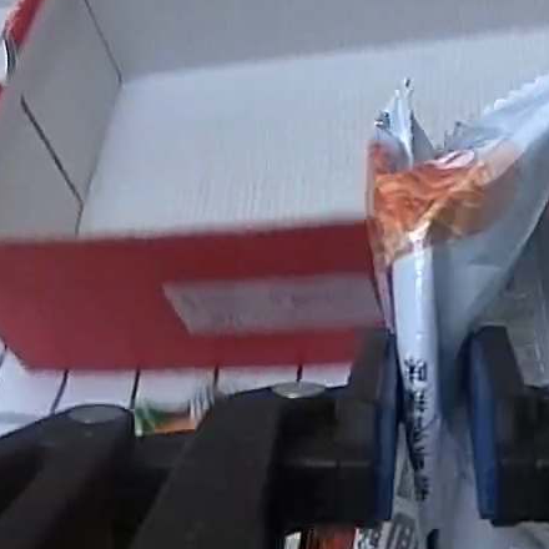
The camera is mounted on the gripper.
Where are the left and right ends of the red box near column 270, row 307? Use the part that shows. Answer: column 165, row 314 and column 376, row 299
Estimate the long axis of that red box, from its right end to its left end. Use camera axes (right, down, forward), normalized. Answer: (-0.95, 0.08, 0.31)
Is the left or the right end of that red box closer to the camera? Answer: Right.
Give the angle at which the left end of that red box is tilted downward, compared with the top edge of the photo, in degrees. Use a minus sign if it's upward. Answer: 4
